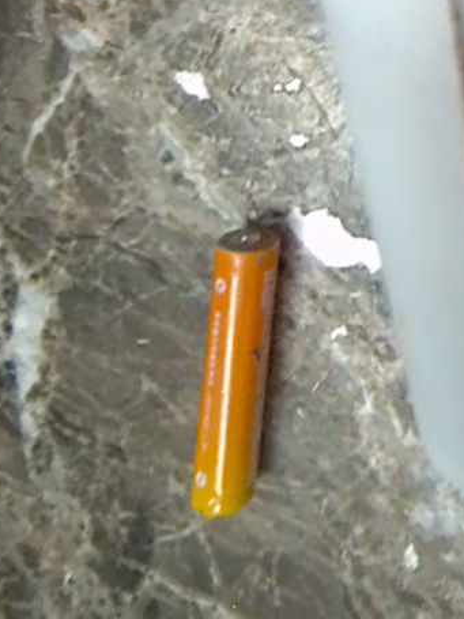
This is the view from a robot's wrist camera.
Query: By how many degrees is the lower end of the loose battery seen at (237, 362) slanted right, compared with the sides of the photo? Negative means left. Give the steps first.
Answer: Ends: lower (220, 519); upper (253, 222)
Result: -6
